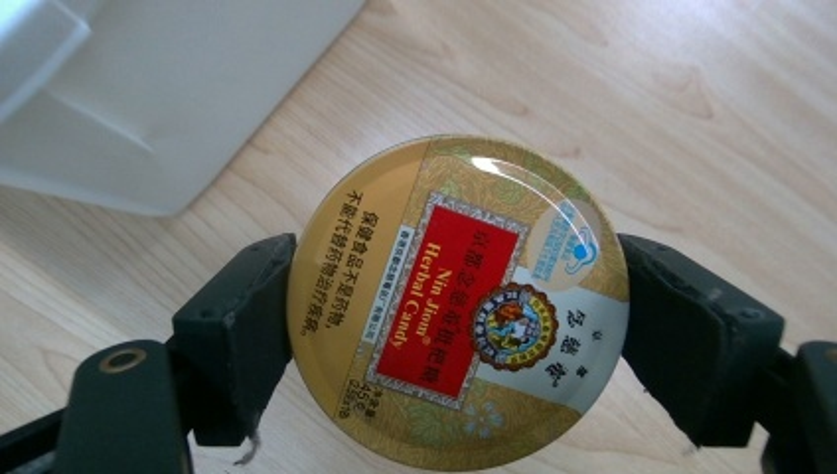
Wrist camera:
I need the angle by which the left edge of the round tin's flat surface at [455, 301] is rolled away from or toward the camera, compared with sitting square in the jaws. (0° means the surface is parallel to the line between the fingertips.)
1 degree toward

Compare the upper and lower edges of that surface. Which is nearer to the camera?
upper

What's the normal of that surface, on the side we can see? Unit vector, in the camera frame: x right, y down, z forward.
[0.03, 0.08, -1.00]

